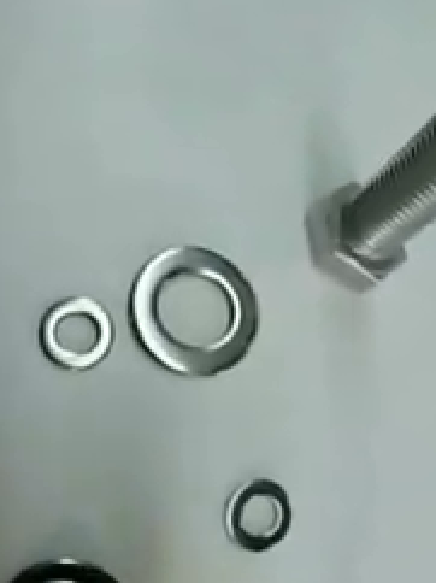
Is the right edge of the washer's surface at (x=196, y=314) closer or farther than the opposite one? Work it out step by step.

Normal (right, down, forward): x=0.31, y=-0.34, z=-0.89
Result: farther

